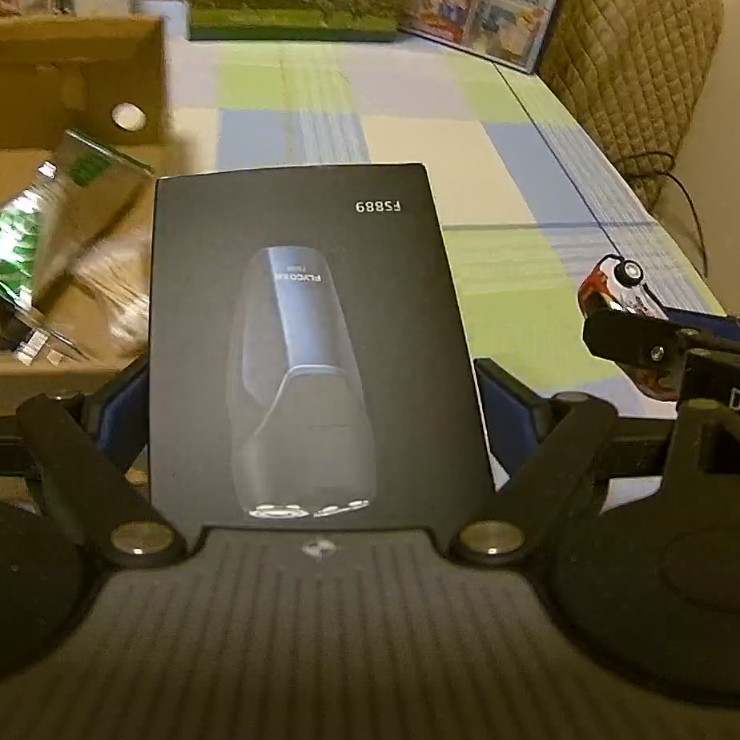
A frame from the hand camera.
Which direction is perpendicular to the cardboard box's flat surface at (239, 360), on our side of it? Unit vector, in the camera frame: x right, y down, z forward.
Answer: (0.10, -0.30, -0.95)
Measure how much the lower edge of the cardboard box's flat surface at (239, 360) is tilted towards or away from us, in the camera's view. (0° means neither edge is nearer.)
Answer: towards us by 18 degrees
